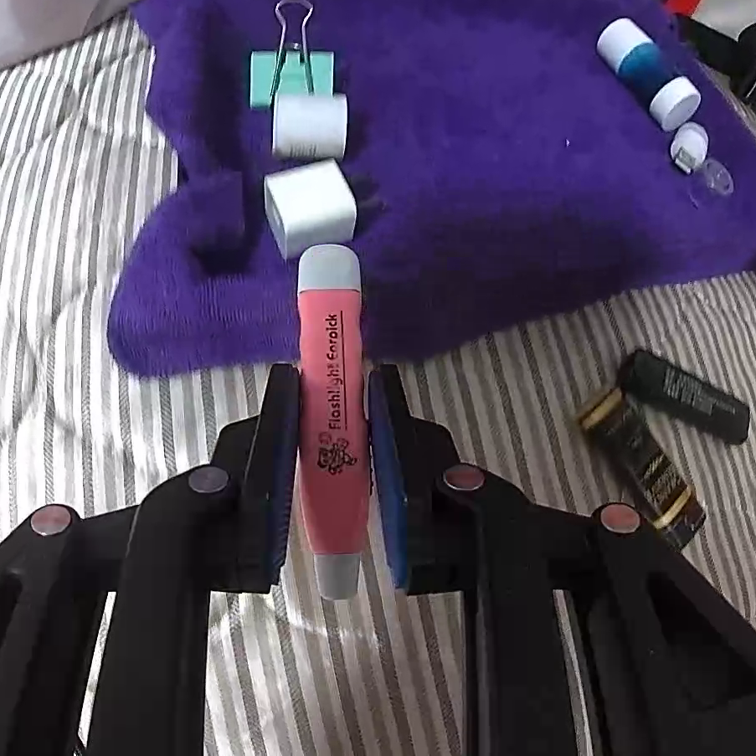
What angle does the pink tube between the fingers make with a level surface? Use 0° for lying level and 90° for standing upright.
8 degrees
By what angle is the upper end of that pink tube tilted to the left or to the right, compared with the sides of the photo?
2 degrees to the left
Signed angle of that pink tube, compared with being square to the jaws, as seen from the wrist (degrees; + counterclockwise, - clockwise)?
3
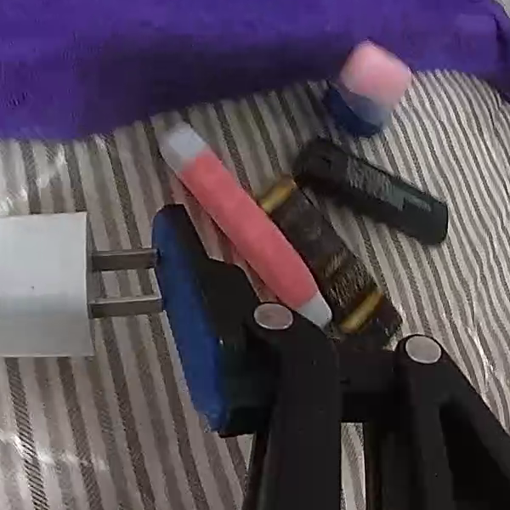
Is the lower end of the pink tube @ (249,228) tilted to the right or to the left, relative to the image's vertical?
To the right
